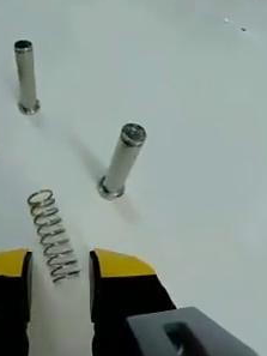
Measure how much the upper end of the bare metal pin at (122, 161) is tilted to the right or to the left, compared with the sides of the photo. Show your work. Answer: Ends: upper (136, 124); lower (106, 199)
Result: right by 22 deg
